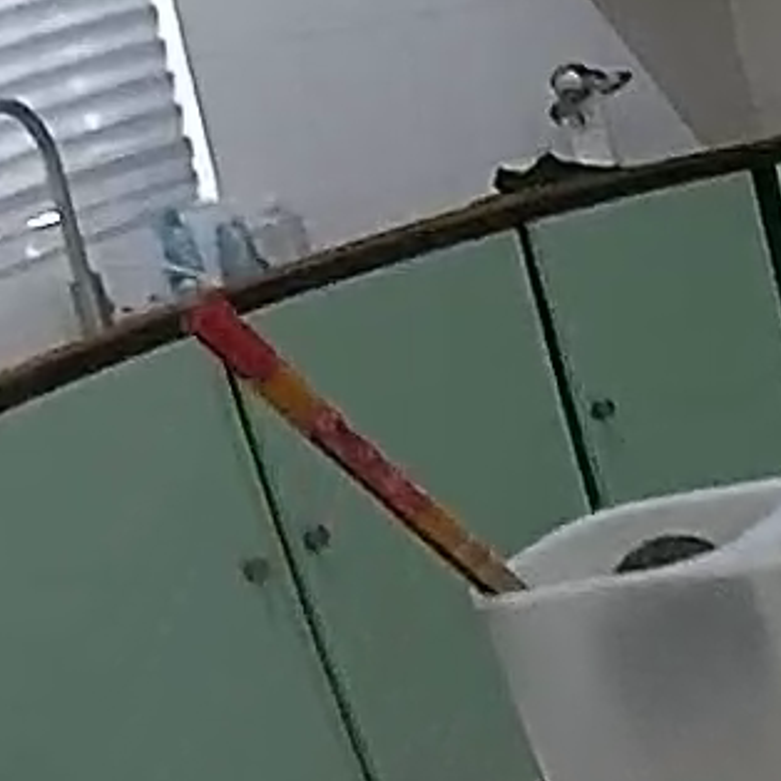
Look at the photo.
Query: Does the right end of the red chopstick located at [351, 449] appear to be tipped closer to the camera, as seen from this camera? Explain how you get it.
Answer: Ends: right [512, 597]; left [191, 304]
Axis, left to right (right, down, forward): x=0.71, y=0.68, z=0.19
Result: no
